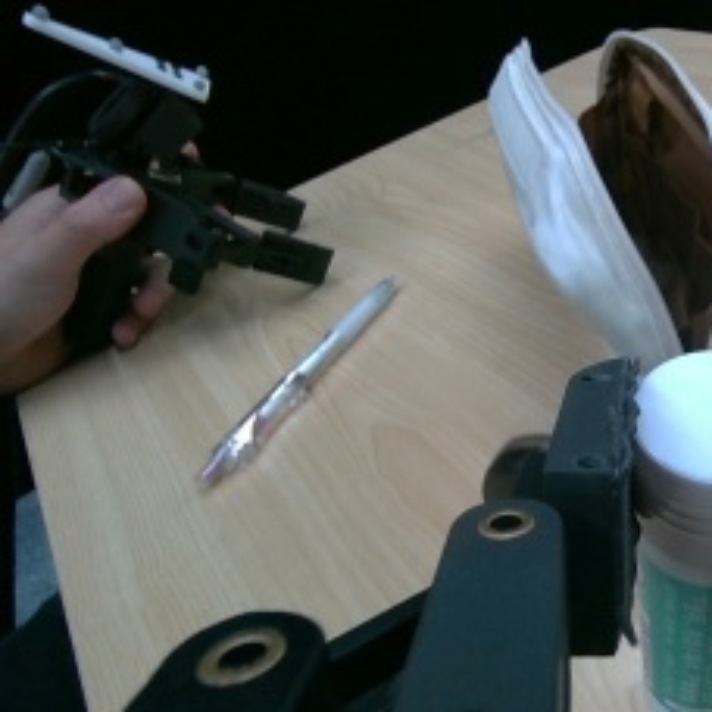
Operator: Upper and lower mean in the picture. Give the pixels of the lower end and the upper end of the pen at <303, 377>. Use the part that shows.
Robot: <201, 486> and <395, 279>
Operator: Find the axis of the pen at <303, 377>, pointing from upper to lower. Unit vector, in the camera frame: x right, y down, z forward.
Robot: (-0.54, 0.66, -0.52)
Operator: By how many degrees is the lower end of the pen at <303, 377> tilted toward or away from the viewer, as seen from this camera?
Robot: 29° toward
